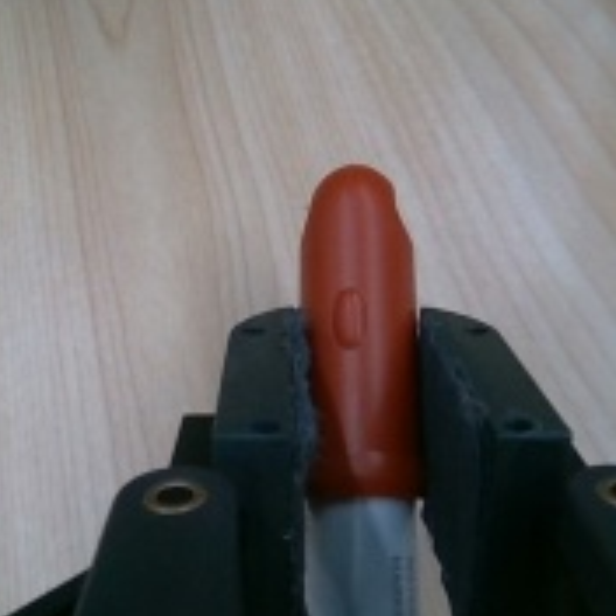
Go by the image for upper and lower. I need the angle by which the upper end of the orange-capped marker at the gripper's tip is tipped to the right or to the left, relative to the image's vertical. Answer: 4° to the left.
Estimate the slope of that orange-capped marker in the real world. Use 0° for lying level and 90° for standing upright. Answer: 1°.
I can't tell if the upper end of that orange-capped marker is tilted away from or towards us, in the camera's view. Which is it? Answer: Away from us.
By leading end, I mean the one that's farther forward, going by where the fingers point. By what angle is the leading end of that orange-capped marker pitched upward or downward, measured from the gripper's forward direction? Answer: 45° upward.
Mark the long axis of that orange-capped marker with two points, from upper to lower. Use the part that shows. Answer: (350, 166) and (371, 499)
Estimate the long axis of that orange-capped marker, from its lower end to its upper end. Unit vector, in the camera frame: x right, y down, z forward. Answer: [-0.02, -0.88, 0.47]
